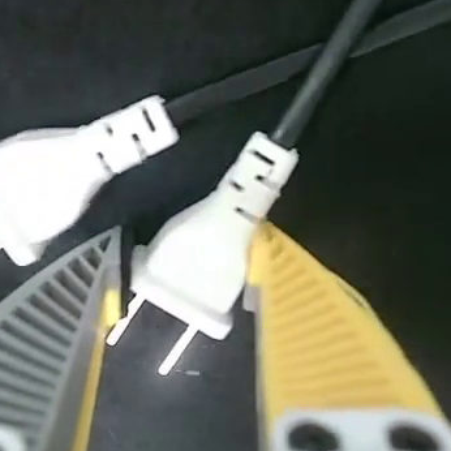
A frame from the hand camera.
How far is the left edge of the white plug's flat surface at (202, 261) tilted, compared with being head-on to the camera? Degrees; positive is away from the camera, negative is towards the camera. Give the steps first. Normal (right, down, forward): [0.07, 0.26, -0.96]
Result: -2
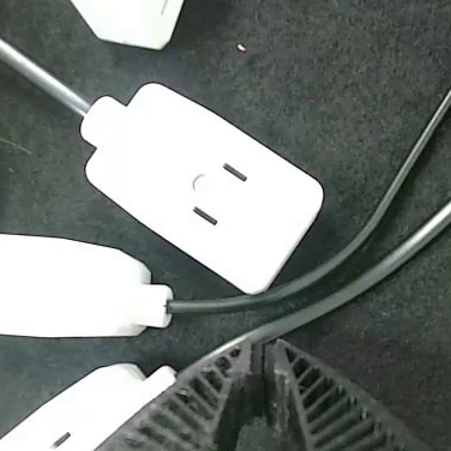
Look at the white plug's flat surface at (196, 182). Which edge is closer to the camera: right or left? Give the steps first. Normal (right, down, forward): [-0.26, -0.18, -0.95]
Result: right
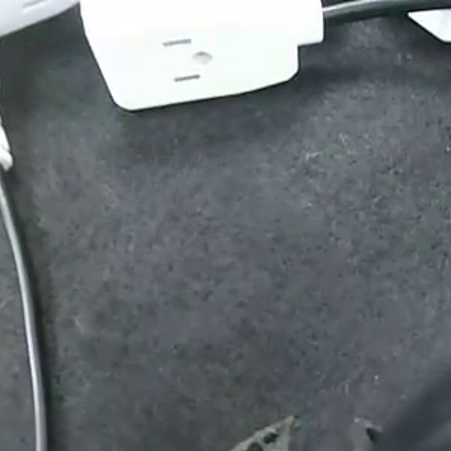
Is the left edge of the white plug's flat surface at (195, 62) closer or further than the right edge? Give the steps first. Normal (right, down, forward): [0.15, 0.81, -0.56]
Result: closer
